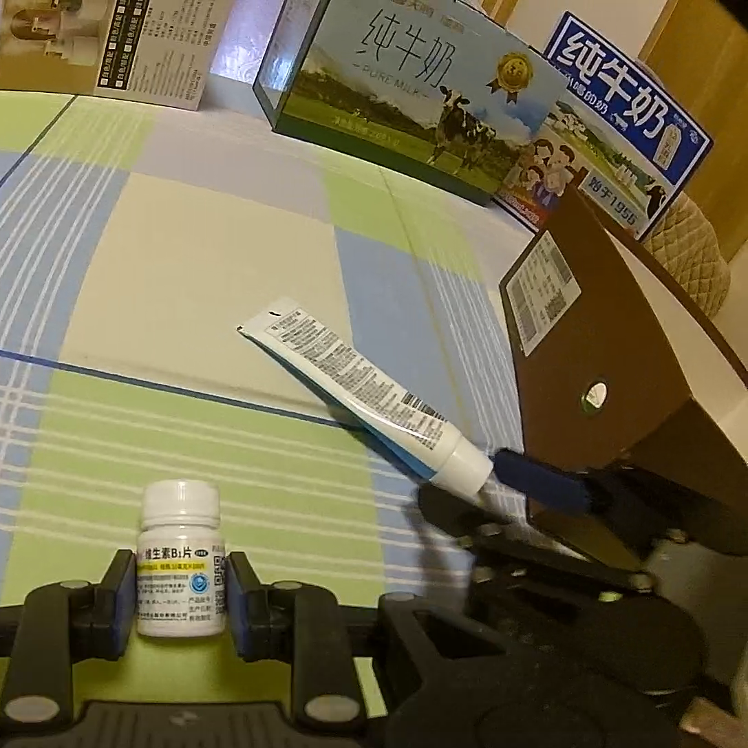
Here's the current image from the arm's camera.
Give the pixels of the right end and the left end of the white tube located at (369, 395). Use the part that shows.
(479, 490) and (254, 305)
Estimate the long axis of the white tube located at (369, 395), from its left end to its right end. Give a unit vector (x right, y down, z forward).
[0.77, 0.60, -0.22]
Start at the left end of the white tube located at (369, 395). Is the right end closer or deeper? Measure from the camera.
closer
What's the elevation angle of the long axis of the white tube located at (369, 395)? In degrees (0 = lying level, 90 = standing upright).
11°
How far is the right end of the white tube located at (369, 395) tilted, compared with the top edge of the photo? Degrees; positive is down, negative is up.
39
